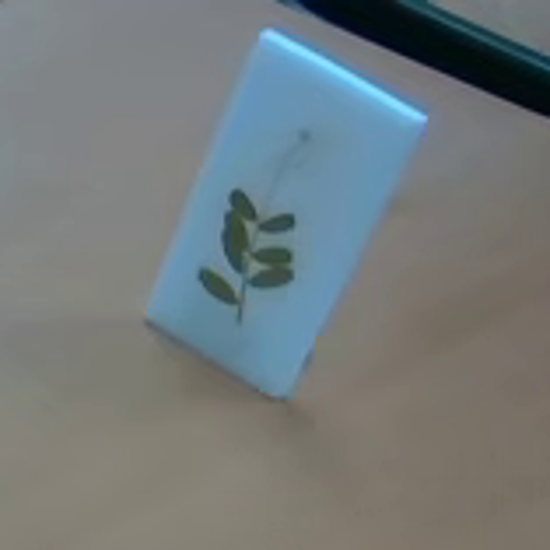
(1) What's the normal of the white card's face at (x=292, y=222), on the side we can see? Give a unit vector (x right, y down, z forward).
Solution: x=-0.59, y=0.02, z=-0.81
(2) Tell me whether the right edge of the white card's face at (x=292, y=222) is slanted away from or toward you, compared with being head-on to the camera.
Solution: toward
